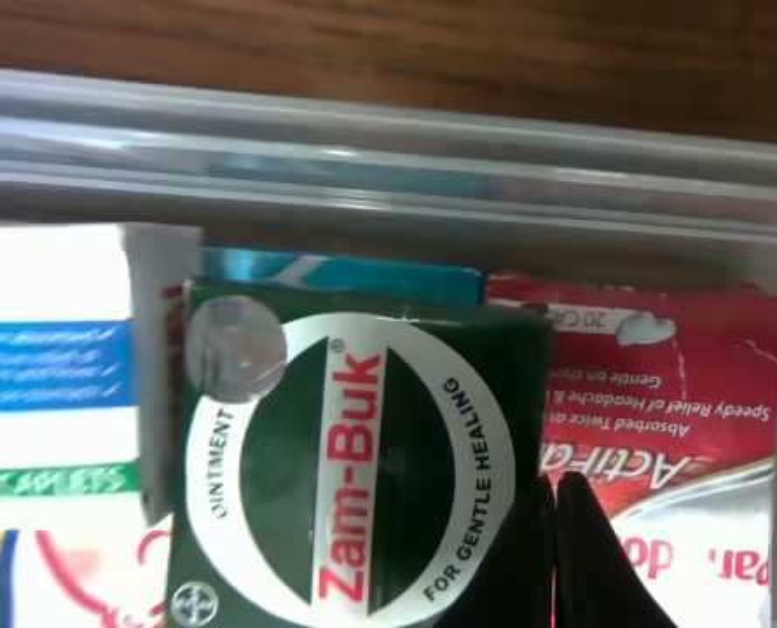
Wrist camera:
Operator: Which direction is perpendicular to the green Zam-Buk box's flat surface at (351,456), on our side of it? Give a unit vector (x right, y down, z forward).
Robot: (-0.19, 0.03, -0.98)
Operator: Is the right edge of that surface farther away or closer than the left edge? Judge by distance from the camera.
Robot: Closer
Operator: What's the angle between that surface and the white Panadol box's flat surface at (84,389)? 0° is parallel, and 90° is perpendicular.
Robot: 4°
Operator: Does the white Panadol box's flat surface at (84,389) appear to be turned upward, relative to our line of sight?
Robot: No
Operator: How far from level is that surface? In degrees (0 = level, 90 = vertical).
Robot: 2°
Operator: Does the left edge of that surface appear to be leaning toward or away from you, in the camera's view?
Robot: Away
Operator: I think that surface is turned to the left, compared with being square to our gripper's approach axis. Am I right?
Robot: No
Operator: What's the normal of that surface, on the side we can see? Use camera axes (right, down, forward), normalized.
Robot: (-0.15, 0.09, -0.99)
